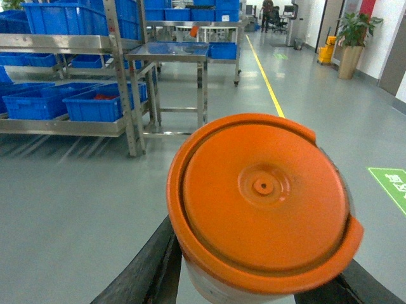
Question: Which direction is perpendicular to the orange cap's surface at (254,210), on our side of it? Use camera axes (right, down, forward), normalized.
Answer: x=0.00, y=-0.26, z=-0.96

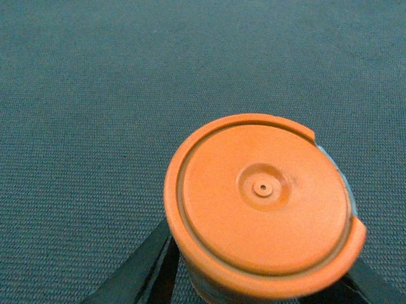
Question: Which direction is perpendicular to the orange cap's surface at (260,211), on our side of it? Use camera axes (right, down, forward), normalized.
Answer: x=0.01, y=-0.46, z=-0.89

